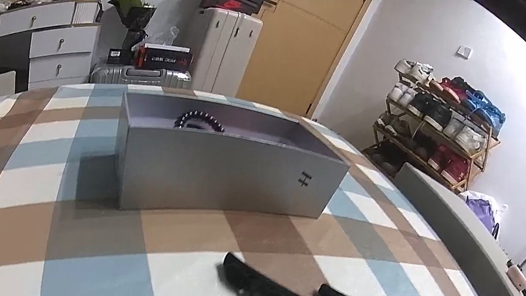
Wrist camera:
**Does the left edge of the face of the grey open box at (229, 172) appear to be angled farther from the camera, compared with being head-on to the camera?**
no

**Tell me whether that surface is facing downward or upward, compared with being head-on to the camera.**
downward

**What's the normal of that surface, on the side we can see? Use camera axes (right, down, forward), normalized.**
[0.39, 0.45, -0.80]

